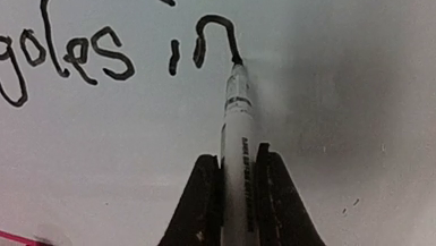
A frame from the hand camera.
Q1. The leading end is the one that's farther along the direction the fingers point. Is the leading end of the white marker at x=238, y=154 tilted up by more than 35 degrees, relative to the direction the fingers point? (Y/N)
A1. N

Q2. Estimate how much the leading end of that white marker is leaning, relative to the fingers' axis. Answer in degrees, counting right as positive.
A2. 0

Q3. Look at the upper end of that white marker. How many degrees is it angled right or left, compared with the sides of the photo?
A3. left by 1 degree

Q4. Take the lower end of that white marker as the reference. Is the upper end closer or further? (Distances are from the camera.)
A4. further

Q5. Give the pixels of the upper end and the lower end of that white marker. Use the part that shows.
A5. x=238, y=64 and x=239, y=245

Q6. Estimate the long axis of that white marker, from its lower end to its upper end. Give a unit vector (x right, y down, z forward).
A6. x=0.04, y=-0.56, z=0.83

